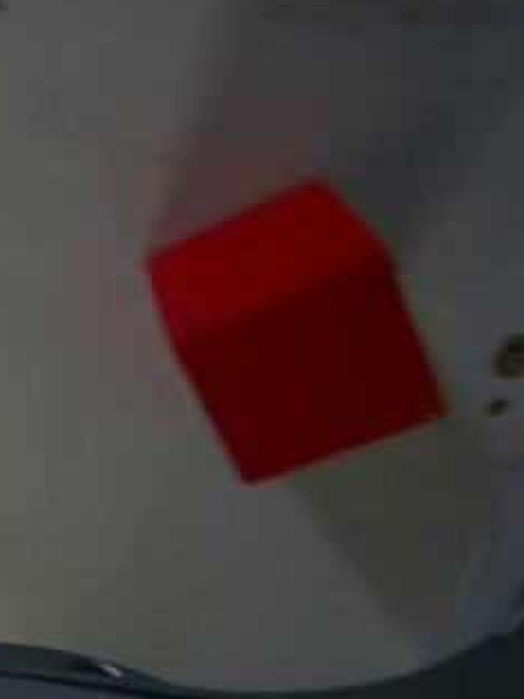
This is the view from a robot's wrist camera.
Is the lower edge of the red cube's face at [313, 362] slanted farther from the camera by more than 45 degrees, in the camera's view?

No.

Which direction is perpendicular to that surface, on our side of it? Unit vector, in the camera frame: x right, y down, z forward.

x=0.18, y=0.47, z=-0.86

